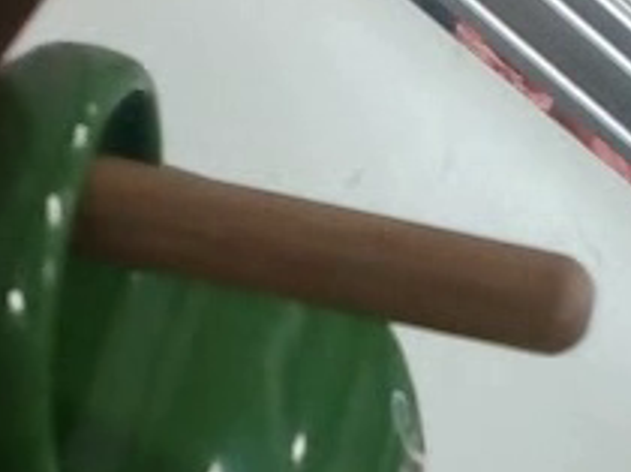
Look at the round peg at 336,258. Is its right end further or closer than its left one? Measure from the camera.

closer

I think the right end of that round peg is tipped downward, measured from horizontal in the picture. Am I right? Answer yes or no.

yes

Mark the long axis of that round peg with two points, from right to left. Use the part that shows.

591,318 and 81,198

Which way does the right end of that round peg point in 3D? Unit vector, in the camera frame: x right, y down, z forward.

x=0.95, y=0.22, z=-0.23

